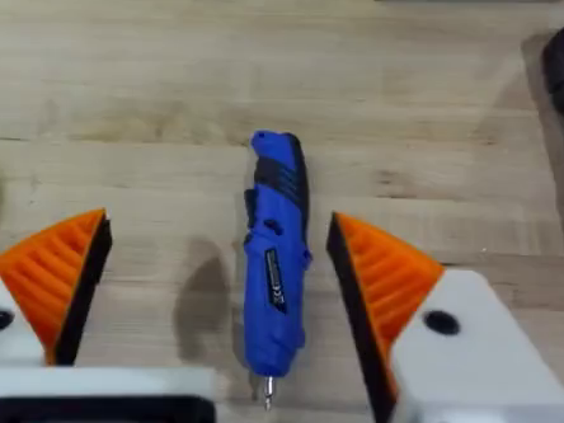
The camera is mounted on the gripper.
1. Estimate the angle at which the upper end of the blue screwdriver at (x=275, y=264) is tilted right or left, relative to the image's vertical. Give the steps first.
Ends: upper (x=284, y=131); lower (x=265, y=409)
Result: 4 degrees right
